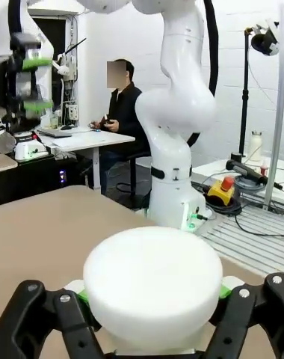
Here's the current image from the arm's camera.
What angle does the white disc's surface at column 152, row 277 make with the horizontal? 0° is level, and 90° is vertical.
6 deg.
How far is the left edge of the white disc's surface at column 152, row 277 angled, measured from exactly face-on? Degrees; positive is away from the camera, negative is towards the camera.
5
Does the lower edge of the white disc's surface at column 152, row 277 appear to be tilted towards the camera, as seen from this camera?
Yes.
